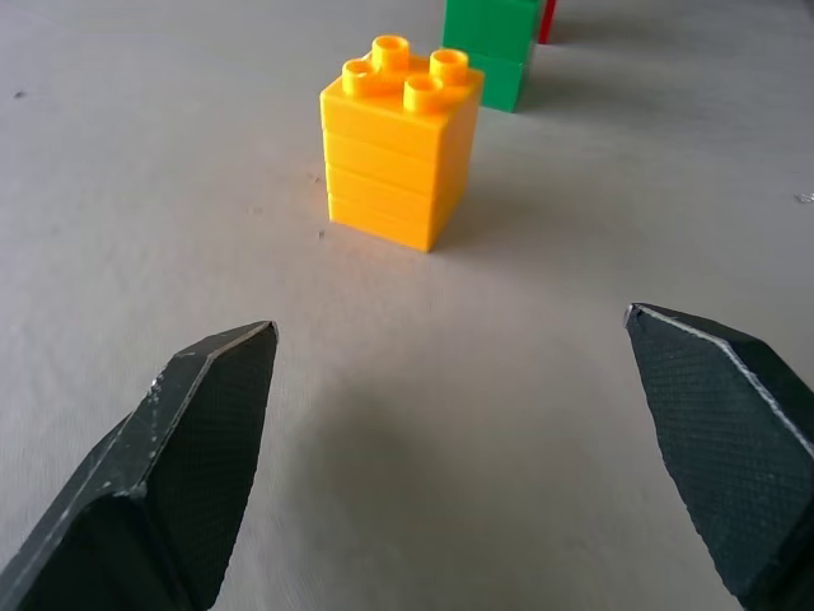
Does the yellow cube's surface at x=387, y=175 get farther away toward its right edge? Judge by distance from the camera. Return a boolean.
False
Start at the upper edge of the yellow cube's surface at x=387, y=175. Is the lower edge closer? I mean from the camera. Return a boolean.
False
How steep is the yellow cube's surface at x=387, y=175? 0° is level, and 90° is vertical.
85°
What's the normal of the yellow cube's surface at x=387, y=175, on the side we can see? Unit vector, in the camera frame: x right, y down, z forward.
[-0.39, 0.63, -0.67]
